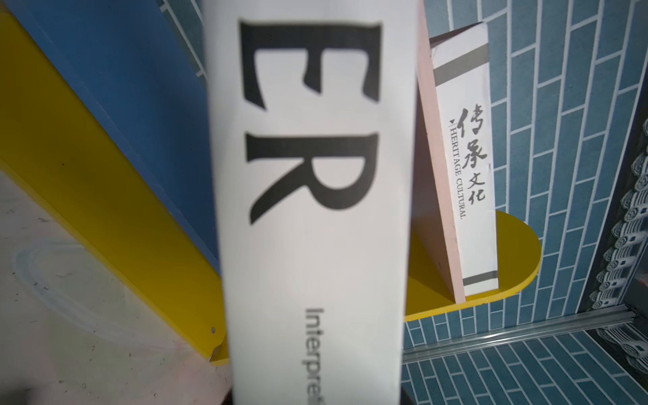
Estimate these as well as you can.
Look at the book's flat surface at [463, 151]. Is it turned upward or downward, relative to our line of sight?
down
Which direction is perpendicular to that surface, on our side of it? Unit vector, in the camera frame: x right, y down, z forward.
(0.02, 0.45, -0.89)
